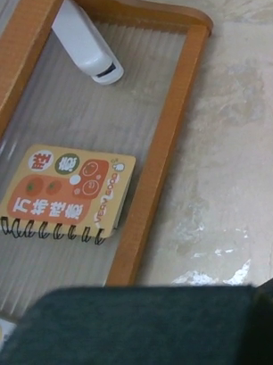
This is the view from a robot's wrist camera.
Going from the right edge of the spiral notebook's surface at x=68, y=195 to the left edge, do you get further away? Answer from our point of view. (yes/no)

yes

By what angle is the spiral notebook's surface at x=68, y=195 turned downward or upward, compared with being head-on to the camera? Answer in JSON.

{"direction": "up", "degrees": 18}

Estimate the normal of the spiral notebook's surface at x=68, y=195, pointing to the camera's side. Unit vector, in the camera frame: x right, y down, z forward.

[-0.47, -0.28, -0.84]

